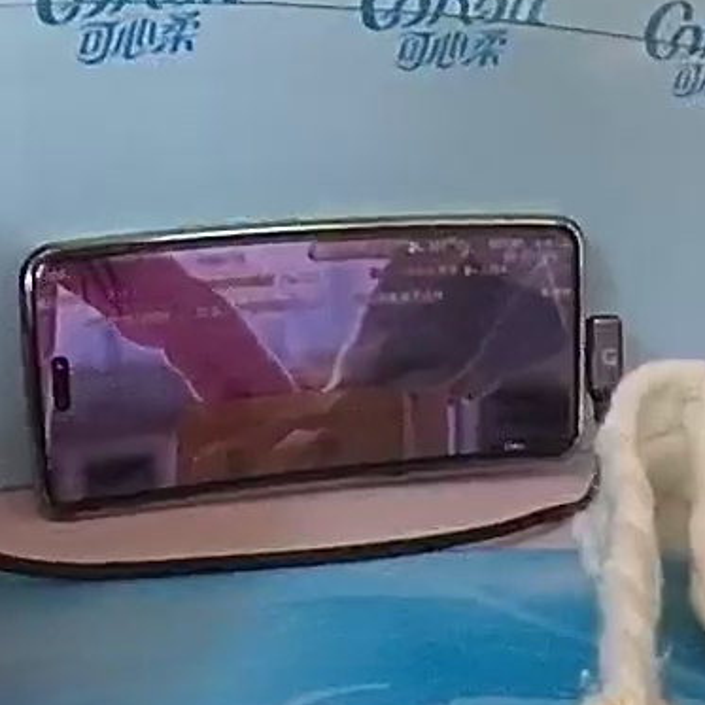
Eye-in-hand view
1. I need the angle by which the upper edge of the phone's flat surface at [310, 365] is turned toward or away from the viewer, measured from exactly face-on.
Toward by 4 deg
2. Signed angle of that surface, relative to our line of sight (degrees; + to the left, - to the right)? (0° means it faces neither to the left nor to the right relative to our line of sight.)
-18
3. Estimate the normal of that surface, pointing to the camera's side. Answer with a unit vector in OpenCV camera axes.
x=0.33, y=0.06, z=-0.94
